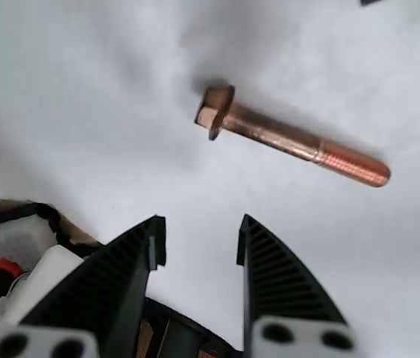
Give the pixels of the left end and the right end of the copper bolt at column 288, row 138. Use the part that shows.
column 200, row 103 and column 388, row 179
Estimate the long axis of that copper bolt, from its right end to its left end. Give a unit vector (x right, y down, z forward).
(-0.92, -0.38, -0.10)
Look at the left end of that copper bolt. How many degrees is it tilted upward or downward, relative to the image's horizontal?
22° up
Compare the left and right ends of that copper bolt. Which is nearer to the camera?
left
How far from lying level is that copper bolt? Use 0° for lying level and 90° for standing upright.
2°
